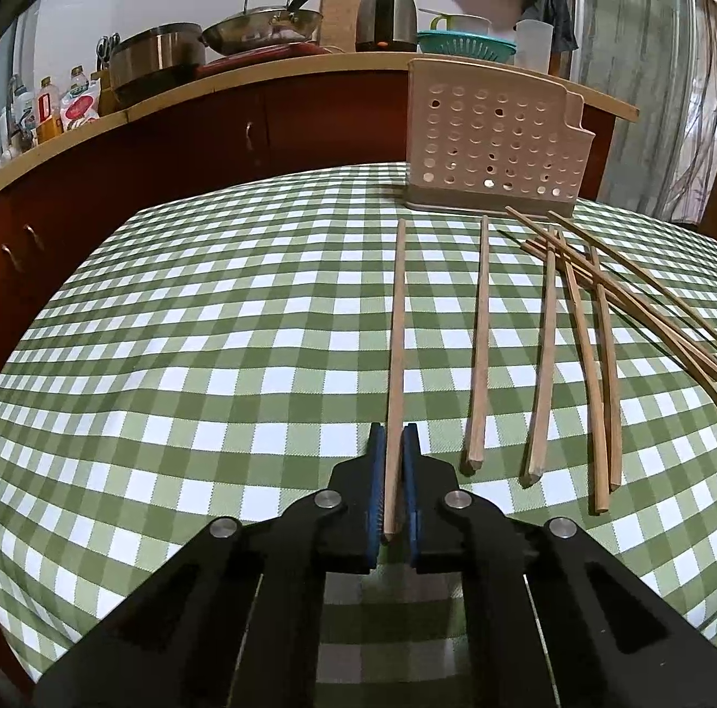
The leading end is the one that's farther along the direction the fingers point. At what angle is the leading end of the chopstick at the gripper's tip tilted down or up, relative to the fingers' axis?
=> 30 degrees up
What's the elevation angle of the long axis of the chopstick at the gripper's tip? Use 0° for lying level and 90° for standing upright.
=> 1 degree
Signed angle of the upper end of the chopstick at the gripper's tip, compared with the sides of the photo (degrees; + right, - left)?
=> 2
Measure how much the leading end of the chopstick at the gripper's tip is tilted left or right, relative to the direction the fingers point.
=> 2 degrees right
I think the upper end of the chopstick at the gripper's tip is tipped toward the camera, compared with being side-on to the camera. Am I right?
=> nope
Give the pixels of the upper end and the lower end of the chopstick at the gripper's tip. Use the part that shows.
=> (401, 218) and (390, 540)
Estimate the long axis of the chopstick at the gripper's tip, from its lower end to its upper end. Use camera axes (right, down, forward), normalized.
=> [0.10, -0.71, 0.69]
